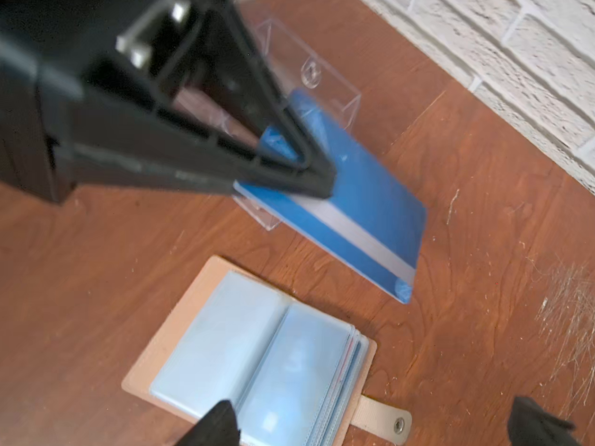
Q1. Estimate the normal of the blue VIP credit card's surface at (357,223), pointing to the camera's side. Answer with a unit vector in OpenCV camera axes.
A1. x=0.43, y=-0.35, z=-0.83

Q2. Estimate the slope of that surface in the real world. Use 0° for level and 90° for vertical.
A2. 22°

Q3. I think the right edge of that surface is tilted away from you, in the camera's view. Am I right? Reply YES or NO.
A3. YES

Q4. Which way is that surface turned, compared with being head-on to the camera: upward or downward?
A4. up

